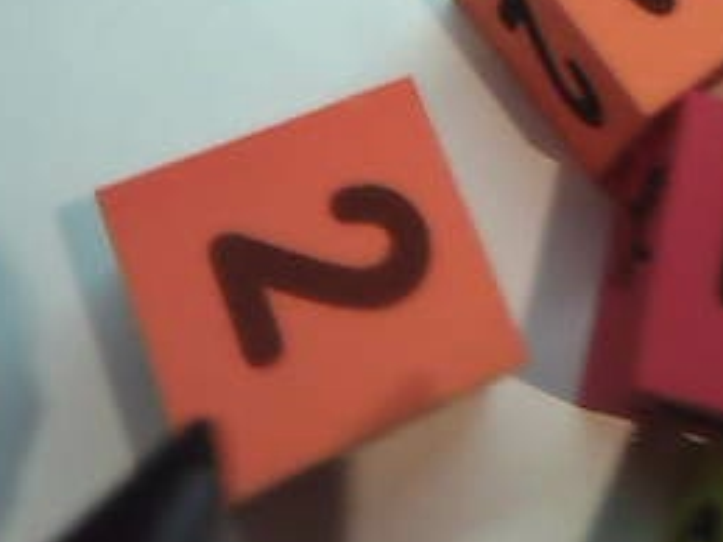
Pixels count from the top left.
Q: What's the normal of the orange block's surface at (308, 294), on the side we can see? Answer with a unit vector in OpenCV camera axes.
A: [0.02, -0.16, -0.99]
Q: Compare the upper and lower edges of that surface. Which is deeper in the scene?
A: the upper edge
